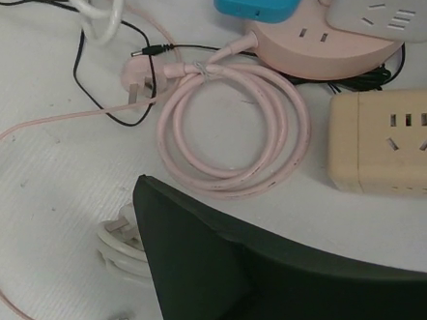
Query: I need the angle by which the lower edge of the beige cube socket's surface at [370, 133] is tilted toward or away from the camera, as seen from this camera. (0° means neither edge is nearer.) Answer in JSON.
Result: {"direction": "toward", "degrees": 12}
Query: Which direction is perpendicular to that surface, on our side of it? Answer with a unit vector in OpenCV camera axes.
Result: [-0.36, -0.15, -0.92]
